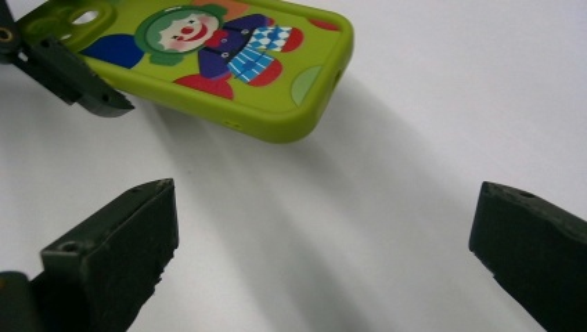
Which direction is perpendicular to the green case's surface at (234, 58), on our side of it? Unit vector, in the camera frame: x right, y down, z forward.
x=-0.07, y=-0.50, z=-0.87
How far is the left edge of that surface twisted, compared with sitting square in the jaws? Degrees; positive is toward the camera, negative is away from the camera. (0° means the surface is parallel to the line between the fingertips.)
-4
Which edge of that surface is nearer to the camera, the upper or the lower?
lower
